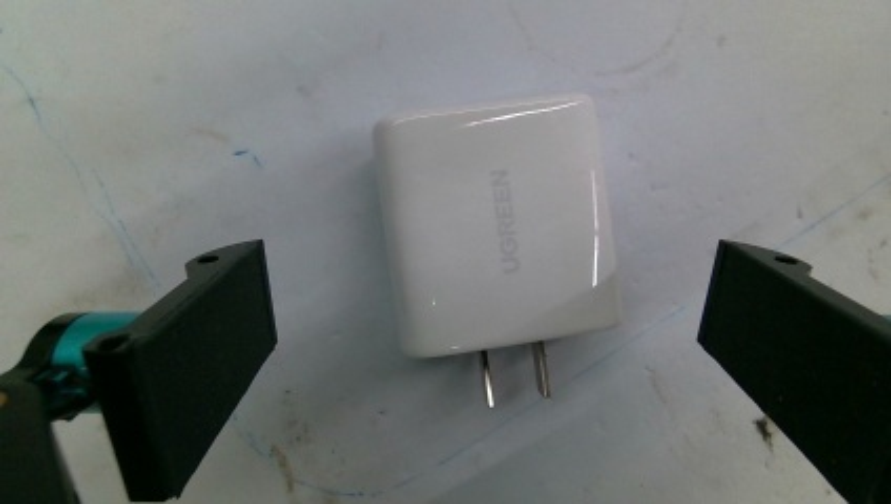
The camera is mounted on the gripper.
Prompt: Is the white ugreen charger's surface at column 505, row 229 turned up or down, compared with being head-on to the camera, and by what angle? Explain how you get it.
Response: Normal (right, down, forward): x=0.06, y=0.00, z=-1.00
Result: Up by 3°.

